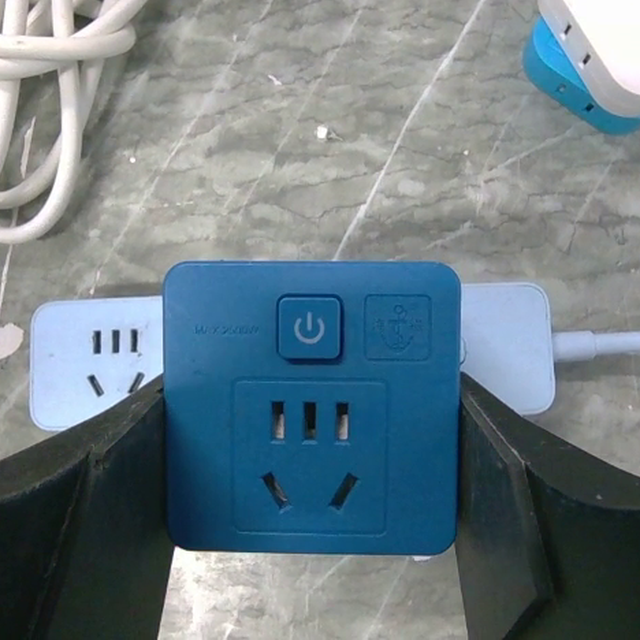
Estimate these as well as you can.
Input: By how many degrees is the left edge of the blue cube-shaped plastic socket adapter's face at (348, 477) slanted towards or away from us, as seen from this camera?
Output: 0 degrees
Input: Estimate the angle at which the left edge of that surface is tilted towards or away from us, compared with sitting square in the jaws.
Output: 0 degrees
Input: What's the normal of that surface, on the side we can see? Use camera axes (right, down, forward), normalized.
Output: x=-0.05, y=-0.03, z=-1.00
